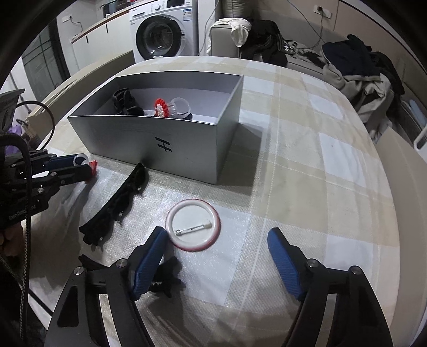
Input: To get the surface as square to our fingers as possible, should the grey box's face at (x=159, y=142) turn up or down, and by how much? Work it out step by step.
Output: Normal (right, down, forward): (-0.29, 0.76, -0.58)
Fingers: (0.03, -0.19, 0.98)
Result: turn it 42° up
